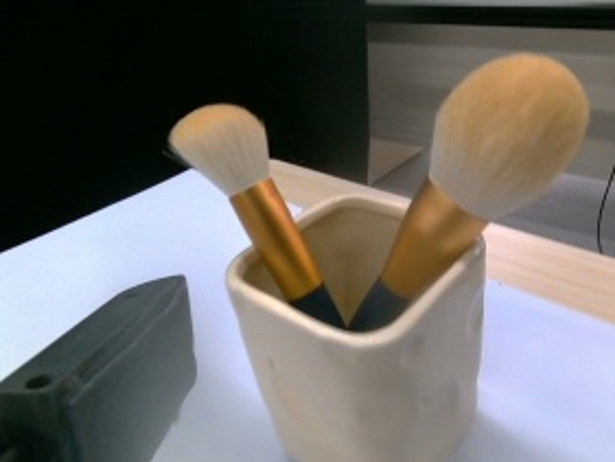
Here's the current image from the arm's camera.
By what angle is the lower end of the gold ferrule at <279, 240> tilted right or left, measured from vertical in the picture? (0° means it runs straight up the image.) 28 deg right
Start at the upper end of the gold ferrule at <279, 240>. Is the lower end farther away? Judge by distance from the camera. yes
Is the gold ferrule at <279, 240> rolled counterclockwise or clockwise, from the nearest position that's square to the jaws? counterclockwise
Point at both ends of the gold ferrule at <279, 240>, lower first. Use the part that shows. <306, 293> and <250, 186>
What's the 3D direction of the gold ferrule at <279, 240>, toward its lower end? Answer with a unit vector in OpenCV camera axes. [0.43, 0.87, 0.24]
